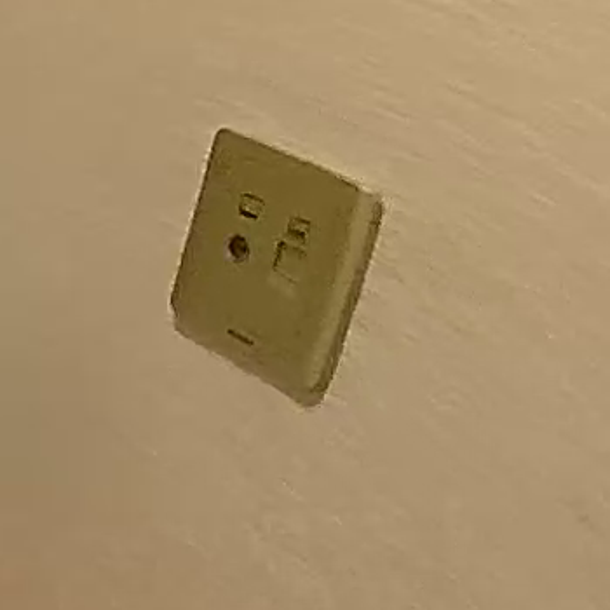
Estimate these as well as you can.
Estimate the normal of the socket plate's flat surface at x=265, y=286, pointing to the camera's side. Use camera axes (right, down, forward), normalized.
[-0.48, -0.13, -0.87]
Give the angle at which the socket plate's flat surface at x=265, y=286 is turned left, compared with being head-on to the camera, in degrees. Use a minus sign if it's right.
31
